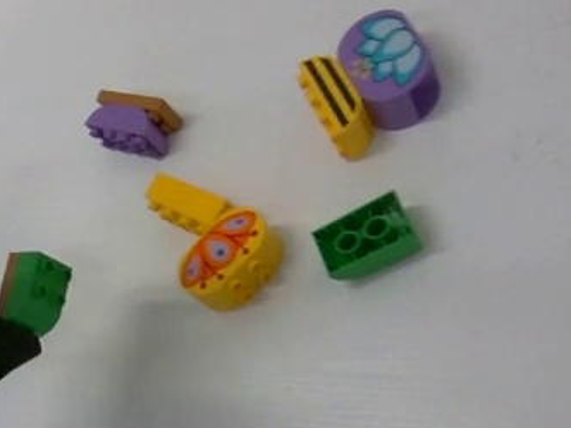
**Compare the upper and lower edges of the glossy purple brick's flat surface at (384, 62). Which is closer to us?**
the lower edge

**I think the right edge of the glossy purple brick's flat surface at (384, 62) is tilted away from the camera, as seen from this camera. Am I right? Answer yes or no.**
no

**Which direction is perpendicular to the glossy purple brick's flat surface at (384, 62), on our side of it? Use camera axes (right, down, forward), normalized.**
[-0.37, -0.42, -0.83]

